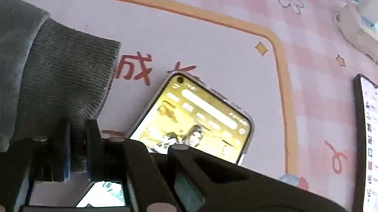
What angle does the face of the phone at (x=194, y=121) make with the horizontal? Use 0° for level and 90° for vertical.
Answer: 0°
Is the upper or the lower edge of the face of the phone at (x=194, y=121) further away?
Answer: upper
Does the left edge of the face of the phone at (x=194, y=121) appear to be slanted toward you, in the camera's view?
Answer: yes
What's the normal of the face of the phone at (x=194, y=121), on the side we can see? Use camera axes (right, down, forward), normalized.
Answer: (0.36, -0.41, -0.84)
